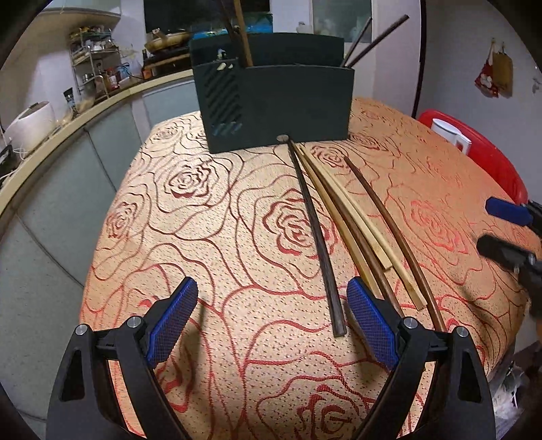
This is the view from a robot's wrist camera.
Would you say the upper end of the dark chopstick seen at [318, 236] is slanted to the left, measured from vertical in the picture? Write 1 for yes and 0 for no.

1

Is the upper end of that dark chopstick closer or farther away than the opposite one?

farther away

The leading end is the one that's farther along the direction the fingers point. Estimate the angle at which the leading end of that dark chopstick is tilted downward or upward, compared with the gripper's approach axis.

32 deg up

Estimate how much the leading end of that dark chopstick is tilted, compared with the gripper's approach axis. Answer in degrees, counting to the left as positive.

4

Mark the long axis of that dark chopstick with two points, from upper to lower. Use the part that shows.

[287, 137] and [341, 336]

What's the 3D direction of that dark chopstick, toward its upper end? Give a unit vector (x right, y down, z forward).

[-0.07, -0.72, 0.70]

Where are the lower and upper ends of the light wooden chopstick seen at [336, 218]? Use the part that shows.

[374, 295] and [292, 144]

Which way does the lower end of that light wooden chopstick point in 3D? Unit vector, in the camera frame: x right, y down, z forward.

[0.19, 0.70, -0.68]

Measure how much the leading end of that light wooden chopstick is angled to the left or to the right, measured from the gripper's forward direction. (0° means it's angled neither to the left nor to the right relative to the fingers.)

12 deg left

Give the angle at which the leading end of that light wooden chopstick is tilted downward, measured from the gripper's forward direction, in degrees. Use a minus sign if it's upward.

-32

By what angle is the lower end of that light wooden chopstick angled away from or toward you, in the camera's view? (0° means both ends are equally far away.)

45 deg toward

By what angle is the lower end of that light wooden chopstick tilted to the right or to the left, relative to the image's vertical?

29 deg right

